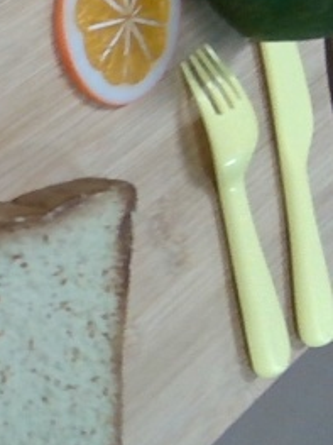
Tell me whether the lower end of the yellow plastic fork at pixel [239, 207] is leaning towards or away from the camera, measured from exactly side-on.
Away from the camera
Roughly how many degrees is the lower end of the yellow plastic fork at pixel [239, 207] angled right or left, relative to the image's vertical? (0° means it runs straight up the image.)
10° right
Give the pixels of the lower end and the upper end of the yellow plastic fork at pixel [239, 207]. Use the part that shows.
[270, 376] and [209, 44]
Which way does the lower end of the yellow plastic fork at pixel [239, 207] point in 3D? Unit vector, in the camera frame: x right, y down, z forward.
x=0.17, y=0.81, z=0.56
